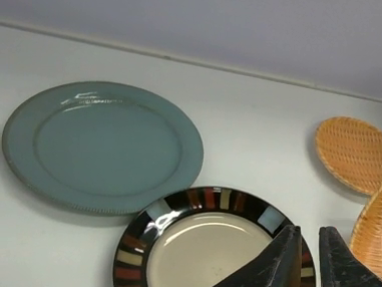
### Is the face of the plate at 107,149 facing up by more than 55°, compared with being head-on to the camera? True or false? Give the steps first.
Normal (right, down, forward): [0.17, -0.67, -0.72]
Result: false

